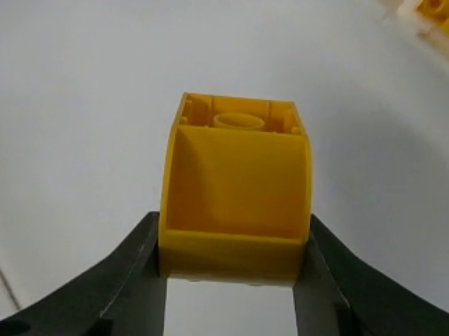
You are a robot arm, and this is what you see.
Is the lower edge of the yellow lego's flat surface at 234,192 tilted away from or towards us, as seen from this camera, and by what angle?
towards by 3 degrees
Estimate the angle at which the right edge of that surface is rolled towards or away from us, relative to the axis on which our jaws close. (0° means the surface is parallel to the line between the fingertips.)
0 degrees
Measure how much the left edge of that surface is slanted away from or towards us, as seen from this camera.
0 degrees
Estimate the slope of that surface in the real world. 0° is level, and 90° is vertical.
34 degrees
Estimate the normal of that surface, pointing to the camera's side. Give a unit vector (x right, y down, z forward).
x=-0.02, y=-0.10, z=-0.99
